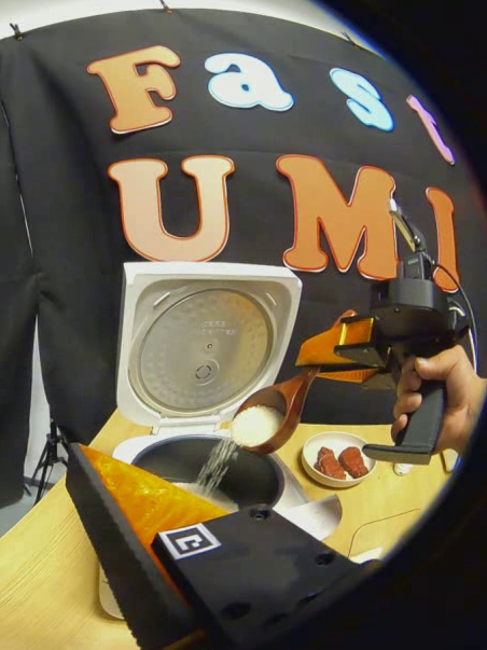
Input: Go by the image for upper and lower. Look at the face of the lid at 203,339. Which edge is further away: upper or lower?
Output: The lower edge.
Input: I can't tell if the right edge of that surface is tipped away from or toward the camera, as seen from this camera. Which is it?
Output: Away.
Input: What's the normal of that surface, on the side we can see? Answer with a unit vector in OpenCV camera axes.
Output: x=0.40, y=0.43, z=-0.81
